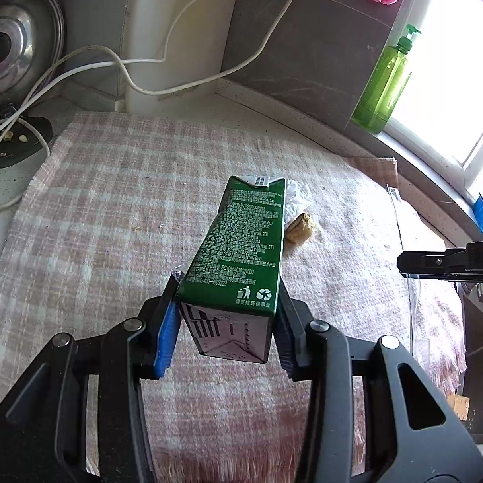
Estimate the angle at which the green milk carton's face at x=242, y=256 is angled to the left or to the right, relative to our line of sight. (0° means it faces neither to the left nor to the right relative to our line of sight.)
To the right by 1 degree
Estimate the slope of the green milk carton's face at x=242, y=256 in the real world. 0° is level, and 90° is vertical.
16 degrees
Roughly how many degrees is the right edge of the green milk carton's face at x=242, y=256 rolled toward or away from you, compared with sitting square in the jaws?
Toward me by 3 degrees
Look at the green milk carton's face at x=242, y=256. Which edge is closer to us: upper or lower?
The lower edge
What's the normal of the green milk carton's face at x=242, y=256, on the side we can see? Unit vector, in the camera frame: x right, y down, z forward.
x=0.01, y=-0.66, z=-0.75
